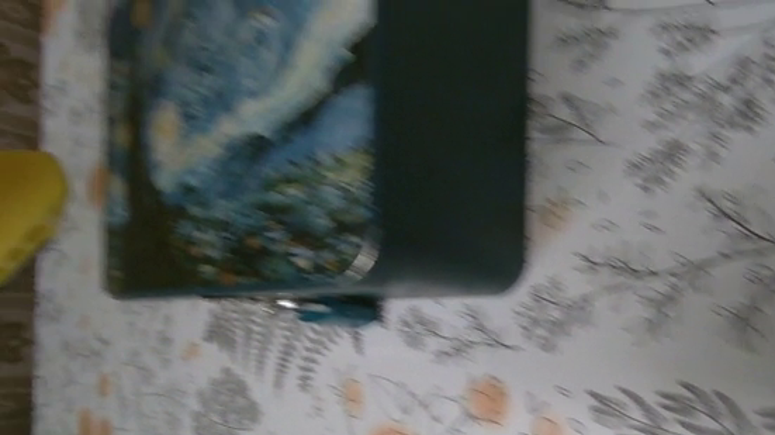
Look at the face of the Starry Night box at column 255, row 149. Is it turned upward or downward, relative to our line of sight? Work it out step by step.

Normal (right, down, forward): [-0.71, -0.16, -0.69]
Result: Upward.

